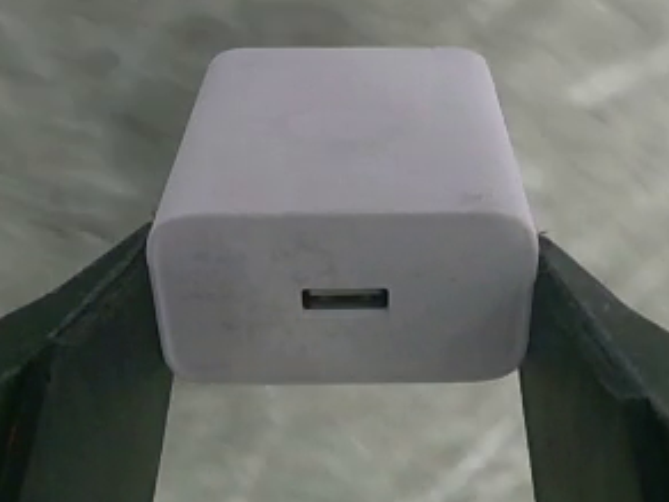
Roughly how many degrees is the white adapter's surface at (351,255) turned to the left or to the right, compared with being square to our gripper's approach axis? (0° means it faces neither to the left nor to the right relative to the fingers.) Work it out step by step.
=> Normal (right, down, forward): (-0.02, 0.56, -0.83)
Fingers: (0.05, -0.84, 0.54)
Result: 3 degrees to the right
